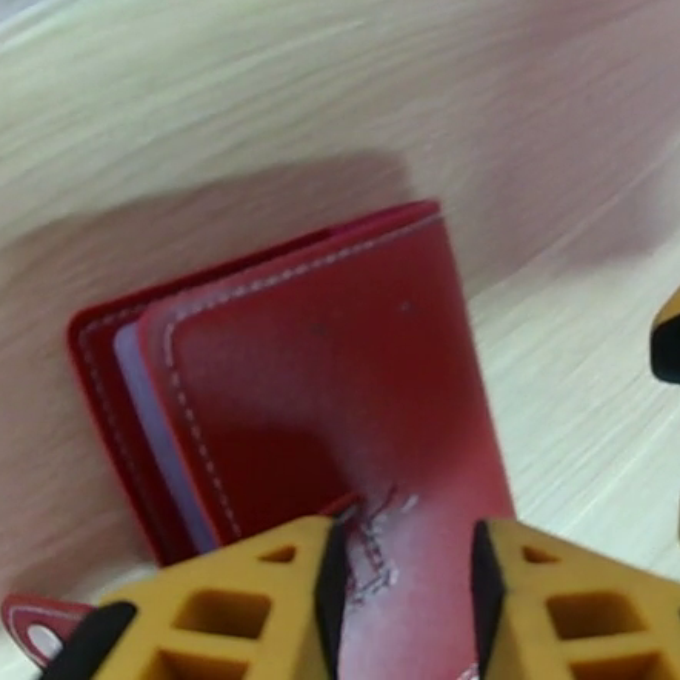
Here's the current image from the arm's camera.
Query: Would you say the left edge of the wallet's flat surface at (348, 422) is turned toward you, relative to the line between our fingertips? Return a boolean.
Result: true
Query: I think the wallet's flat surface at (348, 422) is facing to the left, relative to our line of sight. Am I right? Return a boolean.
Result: false
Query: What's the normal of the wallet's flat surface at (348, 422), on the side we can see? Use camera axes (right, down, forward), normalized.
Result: x=0.56, y=0.05, z=-0.83
